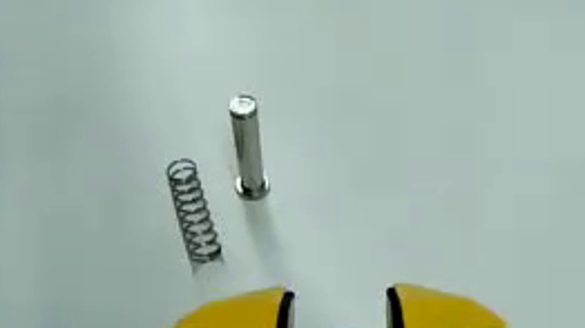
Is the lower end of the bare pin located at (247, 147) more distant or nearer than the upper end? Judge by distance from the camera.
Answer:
More distant.
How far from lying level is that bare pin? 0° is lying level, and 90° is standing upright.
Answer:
90 degrees.
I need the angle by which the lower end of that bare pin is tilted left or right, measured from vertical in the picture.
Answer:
Right by 6 degrees.
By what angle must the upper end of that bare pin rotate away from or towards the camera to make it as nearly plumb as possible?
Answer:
0 degrees.
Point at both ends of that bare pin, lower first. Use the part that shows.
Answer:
(254, 200) and (242, 94)
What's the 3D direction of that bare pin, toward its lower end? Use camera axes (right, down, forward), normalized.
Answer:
(0.00, 0.62, 0.79)
